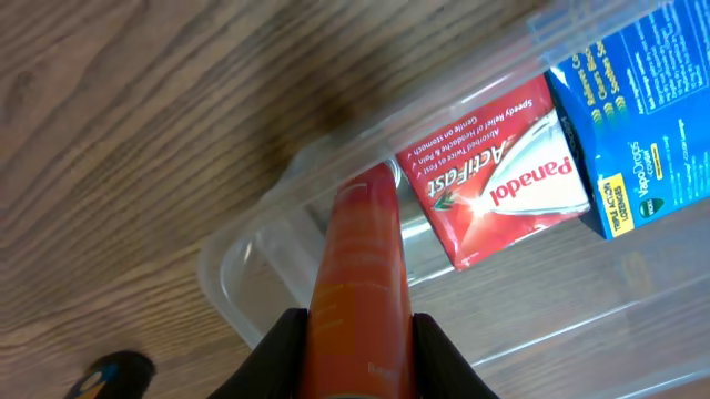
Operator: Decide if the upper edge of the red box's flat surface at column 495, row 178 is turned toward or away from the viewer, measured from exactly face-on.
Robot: toward
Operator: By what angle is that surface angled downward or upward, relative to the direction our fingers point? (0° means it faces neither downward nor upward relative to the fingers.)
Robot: up by 4°
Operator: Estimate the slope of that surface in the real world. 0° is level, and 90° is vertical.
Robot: 3°
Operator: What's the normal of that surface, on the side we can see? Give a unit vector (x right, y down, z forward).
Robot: (0.03, 0.38, -0.93)
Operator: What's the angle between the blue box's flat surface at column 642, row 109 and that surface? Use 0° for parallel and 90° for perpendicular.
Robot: 5°
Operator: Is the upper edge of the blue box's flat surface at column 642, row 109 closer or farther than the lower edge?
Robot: closer
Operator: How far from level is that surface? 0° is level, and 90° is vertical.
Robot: 4°
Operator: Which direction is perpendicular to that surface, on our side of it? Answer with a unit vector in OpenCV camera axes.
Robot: (-0.05, 0.38, -0.92)
